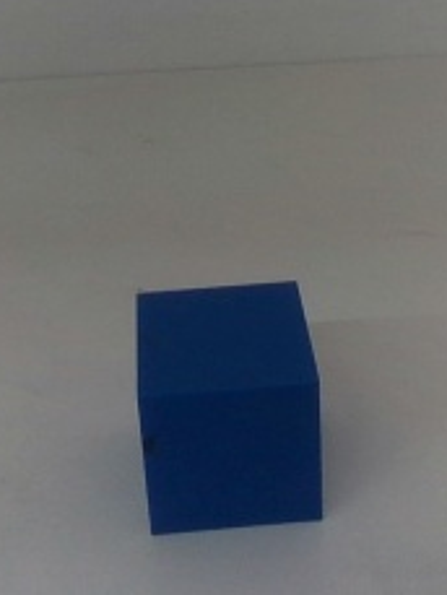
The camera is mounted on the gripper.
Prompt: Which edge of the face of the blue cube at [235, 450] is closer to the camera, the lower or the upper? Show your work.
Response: Normal (right, down, forward): [0.08, 0.56, -0.82]
Result: Upper

